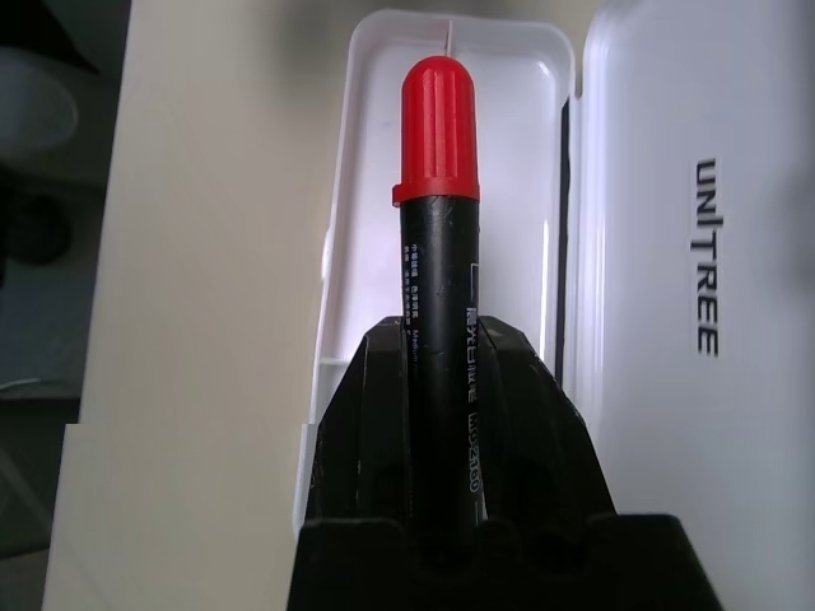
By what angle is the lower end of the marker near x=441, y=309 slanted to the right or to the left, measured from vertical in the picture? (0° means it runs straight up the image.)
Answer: 1° right
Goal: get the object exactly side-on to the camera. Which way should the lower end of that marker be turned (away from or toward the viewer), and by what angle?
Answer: 0°
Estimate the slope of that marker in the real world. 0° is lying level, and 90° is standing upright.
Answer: 7°
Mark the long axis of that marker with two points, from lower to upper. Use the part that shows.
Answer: x=446, y=565 and x=435, y=56
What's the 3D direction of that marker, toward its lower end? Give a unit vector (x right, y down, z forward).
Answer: x=0.02, y=1.00, z=-0.01
